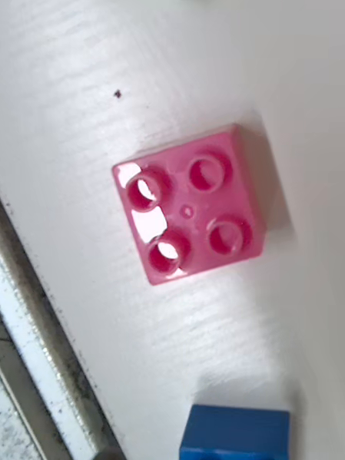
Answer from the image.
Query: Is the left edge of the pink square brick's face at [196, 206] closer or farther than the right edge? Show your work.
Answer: Normal (right, down, forward): (-0.21, 0.26, -0.94)
Result: farther
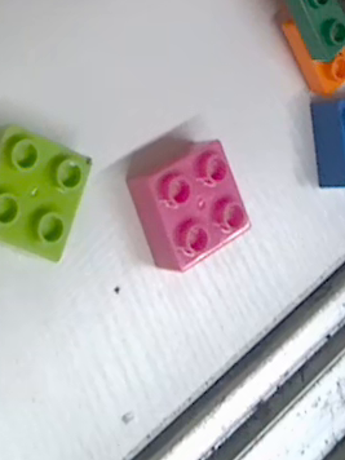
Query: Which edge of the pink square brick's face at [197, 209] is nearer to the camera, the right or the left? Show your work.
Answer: Normal (right, down, forward): (0.35, 0.13, -0.93)
Result: the left edge
